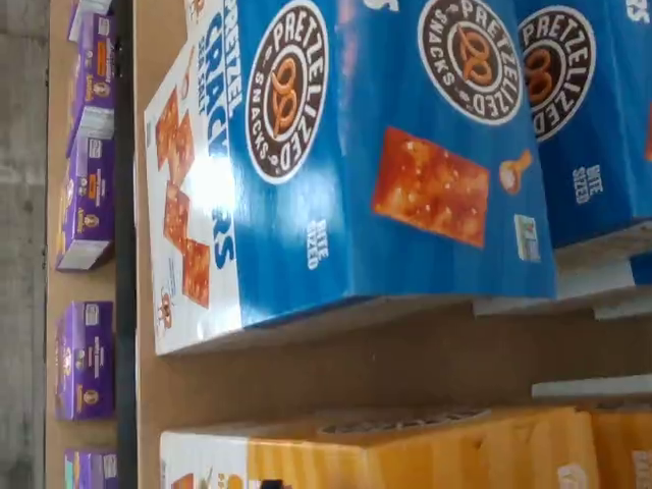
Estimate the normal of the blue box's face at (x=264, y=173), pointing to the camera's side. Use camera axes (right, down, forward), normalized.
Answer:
(-0.87, -0.06, -0.50)
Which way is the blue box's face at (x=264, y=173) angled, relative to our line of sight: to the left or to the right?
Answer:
left
